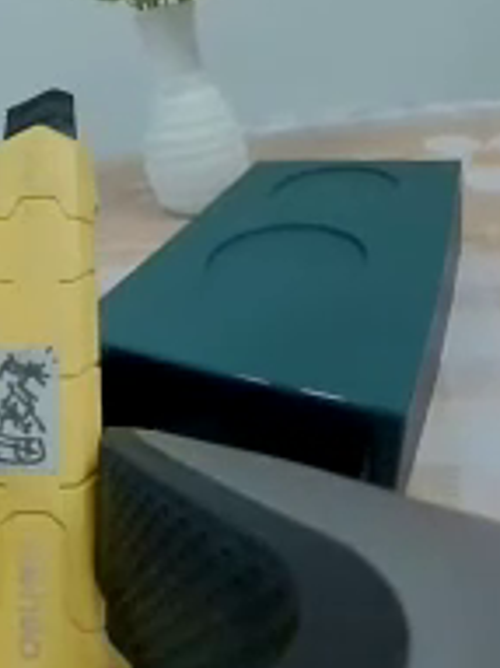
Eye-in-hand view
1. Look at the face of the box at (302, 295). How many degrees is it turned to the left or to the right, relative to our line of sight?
Left by 6°.
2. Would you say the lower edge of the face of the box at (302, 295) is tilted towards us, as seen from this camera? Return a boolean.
True
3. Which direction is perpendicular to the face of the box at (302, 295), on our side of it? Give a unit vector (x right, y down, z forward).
x=-0.09, y=-0.80, z=-0.60
